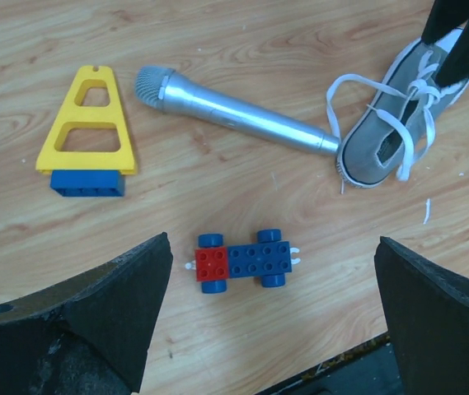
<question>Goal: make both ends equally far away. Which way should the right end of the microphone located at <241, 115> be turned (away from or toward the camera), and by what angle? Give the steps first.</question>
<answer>Ends: right <338, 148>; left <135, 81>
Axis, left to right (right, down, forward): [0.96, 0.28, 0.08]
Result: turn it 2° toward the camera</answer>
